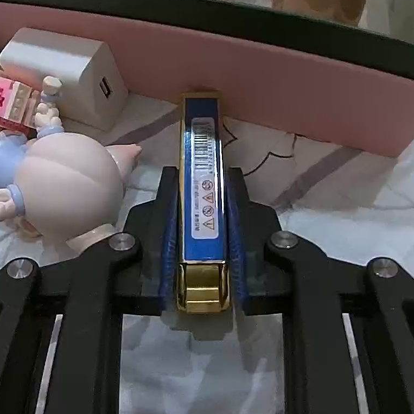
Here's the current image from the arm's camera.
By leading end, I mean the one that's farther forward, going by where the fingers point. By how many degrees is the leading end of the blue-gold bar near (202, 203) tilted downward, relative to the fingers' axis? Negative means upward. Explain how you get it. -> Ends: upper (200, 93); lower (204, 312)
Axis, lower to upper (right, down, forward): [-0.02, -0.95, 0.30]
Fingers: [-0.02, -0.56, 0.83]
Result: -39
